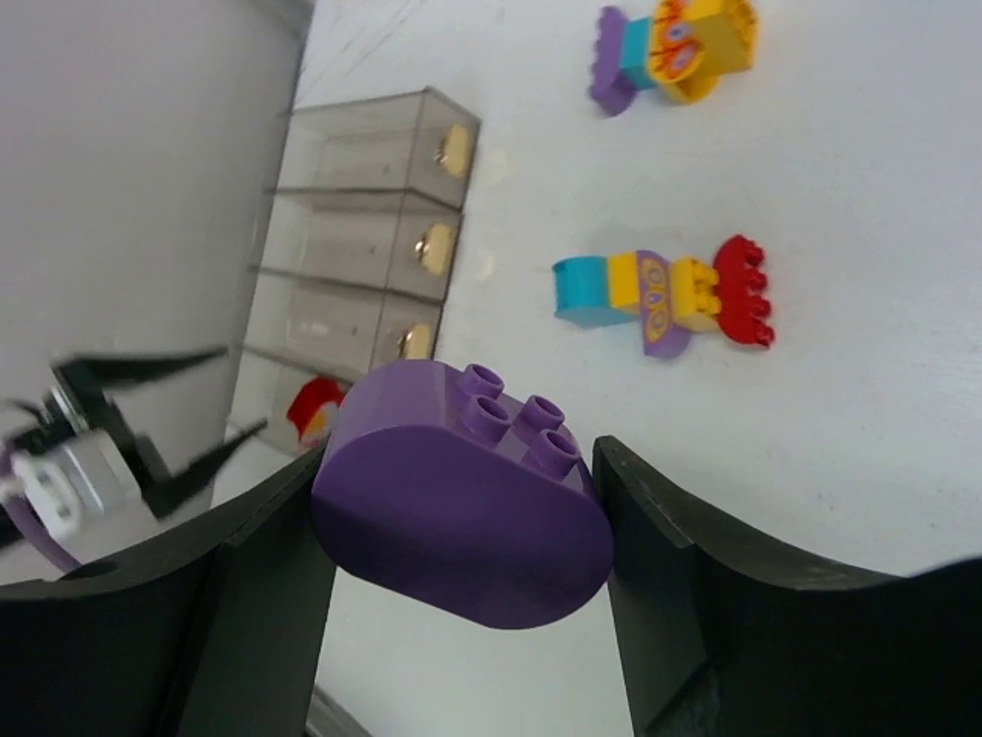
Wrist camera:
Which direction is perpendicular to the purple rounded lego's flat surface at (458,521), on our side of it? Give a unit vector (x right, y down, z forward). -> (0.05, 0.35, -0.94)
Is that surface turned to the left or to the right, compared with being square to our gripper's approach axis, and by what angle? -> right by 4 degrees
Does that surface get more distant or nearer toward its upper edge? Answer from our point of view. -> nearer
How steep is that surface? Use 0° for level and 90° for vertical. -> 48 degrees
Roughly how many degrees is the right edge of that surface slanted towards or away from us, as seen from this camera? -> 0 degrees
